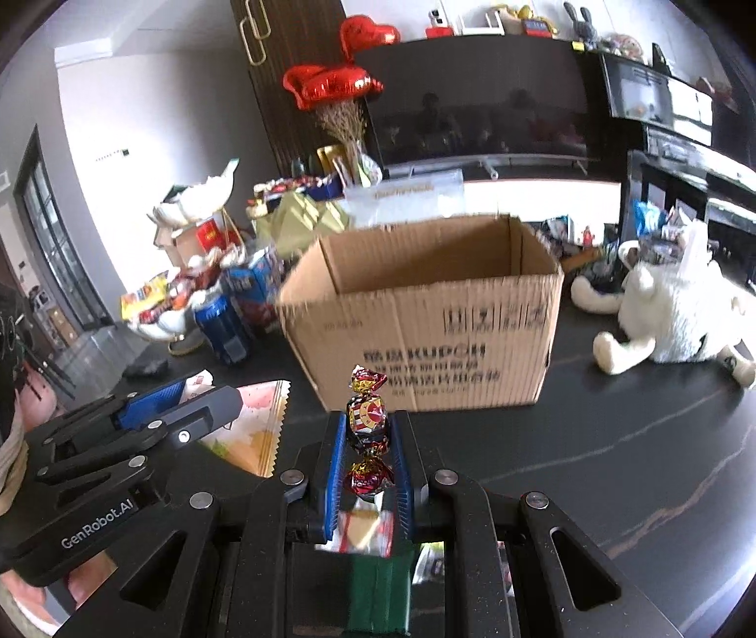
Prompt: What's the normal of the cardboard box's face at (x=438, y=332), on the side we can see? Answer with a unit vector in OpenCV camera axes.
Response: x=-0.13, y=0.63, z=-0.77

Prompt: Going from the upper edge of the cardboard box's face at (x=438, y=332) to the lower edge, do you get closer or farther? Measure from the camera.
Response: farther

